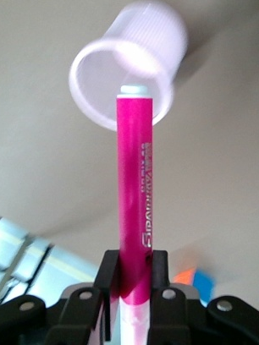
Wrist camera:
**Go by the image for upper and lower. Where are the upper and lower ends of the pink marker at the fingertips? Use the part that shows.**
<136, 85> and <136, 344>

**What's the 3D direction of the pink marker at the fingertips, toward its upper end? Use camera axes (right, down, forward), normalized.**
x=0.00, y=-0.97, z=-0.25

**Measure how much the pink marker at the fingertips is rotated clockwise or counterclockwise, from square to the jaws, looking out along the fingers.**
clockwise by 2°

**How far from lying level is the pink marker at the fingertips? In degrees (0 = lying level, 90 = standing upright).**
34°

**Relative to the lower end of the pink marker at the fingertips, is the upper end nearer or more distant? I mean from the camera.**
nearer

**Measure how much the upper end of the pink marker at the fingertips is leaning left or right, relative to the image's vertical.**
0°

